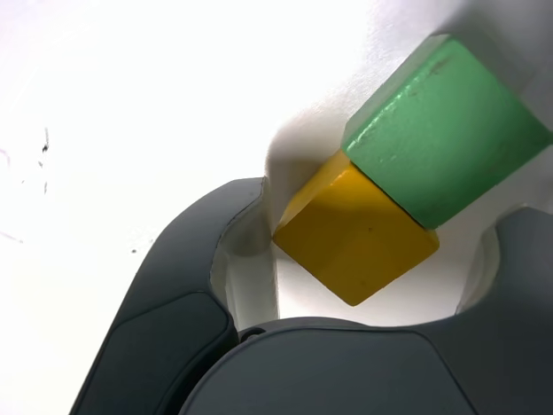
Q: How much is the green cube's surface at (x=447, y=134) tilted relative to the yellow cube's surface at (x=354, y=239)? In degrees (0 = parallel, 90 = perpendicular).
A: 0 degrees.
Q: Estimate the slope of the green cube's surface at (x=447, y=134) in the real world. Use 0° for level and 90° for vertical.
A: 2 degrees.
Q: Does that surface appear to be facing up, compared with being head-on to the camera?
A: No.
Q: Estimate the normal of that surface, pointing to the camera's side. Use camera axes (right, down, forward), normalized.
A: x=-0.25, y=0.38, z=-0.89
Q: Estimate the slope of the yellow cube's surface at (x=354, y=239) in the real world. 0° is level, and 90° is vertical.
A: 2 degrees.
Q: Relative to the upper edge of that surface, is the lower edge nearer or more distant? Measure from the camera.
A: More distant.
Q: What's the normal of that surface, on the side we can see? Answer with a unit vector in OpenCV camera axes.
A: x=-0.25, y=0.38, z=-0.89
